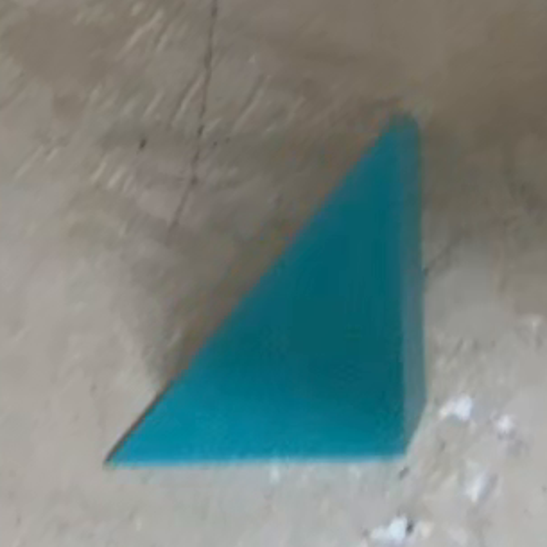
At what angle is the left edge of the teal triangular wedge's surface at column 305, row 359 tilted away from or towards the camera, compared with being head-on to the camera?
Away from the camera by 10 degrees.
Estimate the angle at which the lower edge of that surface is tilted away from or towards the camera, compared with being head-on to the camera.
Away from the camera by 8 degrees.
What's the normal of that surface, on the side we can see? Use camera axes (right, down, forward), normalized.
(-0.20, 0.07, -0.98)
